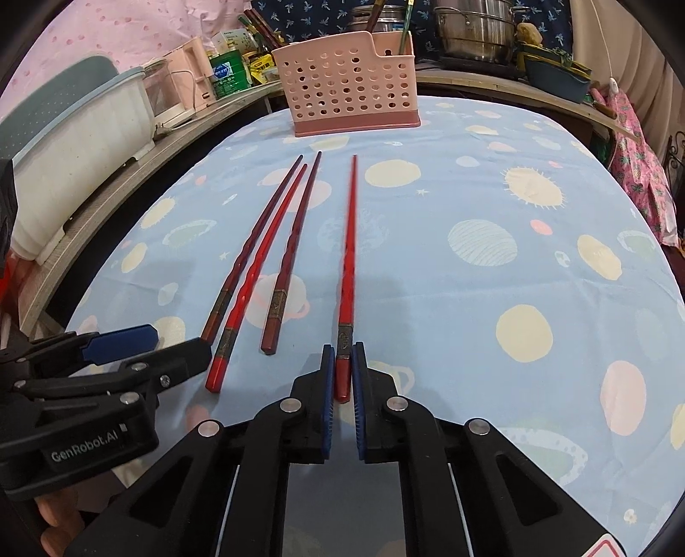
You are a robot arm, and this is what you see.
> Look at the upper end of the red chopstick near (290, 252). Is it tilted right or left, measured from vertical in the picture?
Right
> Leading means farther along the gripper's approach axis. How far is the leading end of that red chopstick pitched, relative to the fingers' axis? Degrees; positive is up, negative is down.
38
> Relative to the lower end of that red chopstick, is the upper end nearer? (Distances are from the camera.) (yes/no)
No
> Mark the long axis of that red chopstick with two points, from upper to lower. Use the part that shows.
(320, 151) and (266, 354)
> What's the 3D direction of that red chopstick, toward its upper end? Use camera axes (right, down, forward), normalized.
[0.06, -0.78, 0.63]
